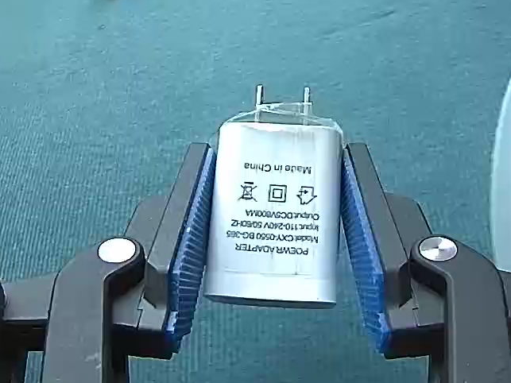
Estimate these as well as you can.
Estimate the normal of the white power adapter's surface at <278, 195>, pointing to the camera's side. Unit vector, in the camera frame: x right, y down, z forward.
(-0.05, -0.31, -0.95)
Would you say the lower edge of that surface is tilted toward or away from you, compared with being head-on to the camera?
Toward.
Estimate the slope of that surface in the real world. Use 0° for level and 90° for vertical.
11°.
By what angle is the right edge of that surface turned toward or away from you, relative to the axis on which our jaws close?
0°.
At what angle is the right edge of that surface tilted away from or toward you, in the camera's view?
Toward by 1°.
